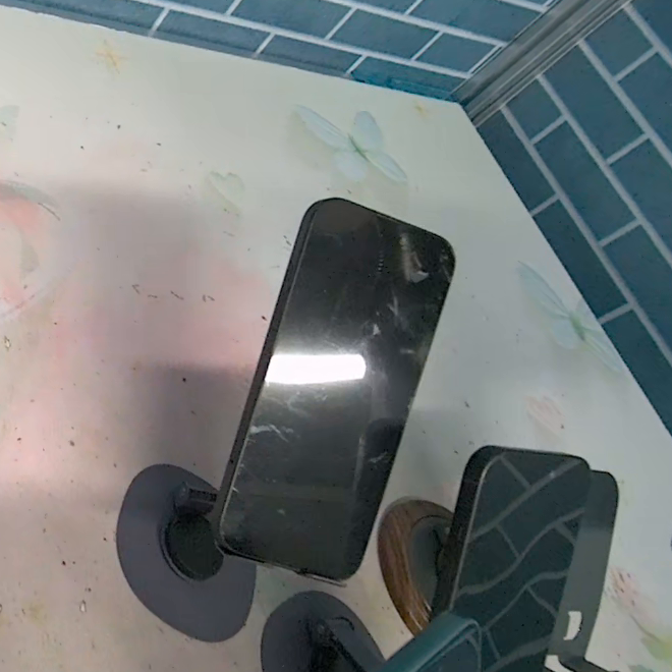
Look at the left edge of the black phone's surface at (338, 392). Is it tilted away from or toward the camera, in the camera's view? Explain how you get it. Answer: Normal (right, down, forward): [0.57, 0.08, -0.82]
Result: Toward the camera.
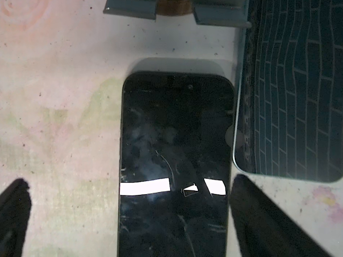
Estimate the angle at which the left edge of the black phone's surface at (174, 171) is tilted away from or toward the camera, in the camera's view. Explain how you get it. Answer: Normal (right, down, forward): [0.11, 0.34, -0.94]
Result: 7° toward the camera.
